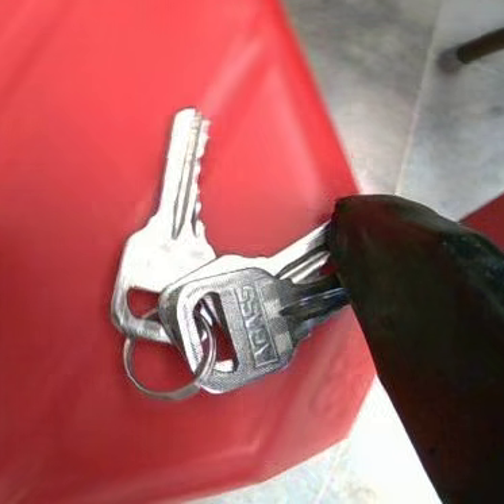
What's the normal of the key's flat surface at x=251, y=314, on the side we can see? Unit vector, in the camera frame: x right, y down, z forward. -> x=0.23, y=-0.11, z=-0.97
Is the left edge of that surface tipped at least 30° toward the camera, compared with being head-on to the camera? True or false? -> false
